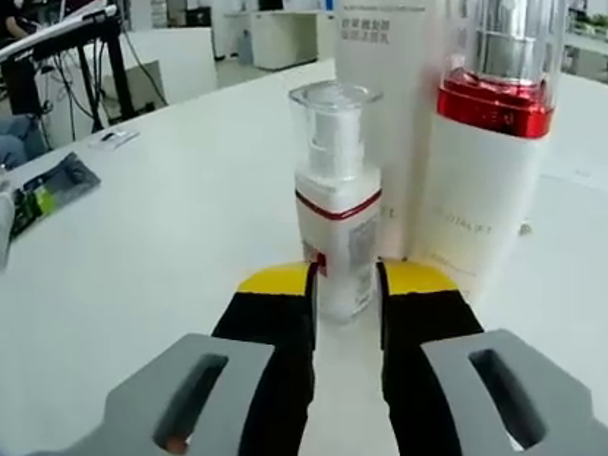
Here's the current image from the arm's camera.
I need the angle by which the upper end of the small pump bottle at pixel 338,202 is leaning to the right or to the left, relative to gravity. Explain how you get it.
Ends: upper 331,81; lower 346,321
Axis, lower to upper (right, down, forward): x=-0.10, y=-0.81, z=-0.58
Up: x=-0.08, y=-0.73, z=-0.68
Result: to the left by 2°
